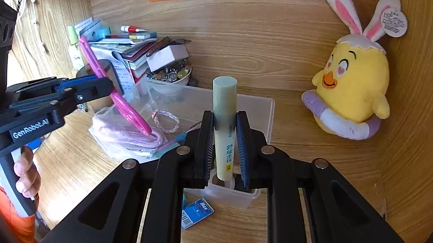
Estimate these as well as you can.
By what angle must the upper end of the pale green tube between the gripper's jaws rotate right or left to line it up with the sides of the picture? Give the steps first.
Ends: upper [225, 76]; lower [224, 180]
Result: 0°.
